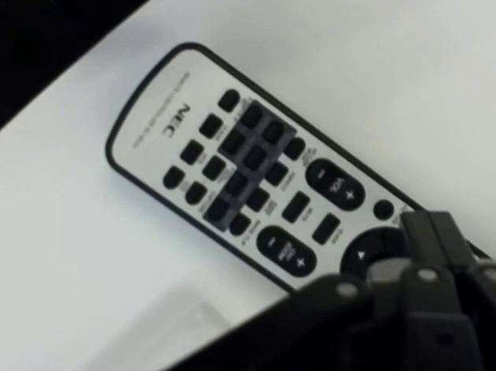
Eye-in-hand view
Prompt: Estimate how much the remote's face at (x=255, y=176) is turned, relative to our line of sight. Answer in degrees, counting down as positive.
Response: 2

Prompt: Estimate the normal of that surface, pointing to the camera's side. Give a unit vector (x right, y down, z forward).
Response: (-0.05, 0.06, -1.00)

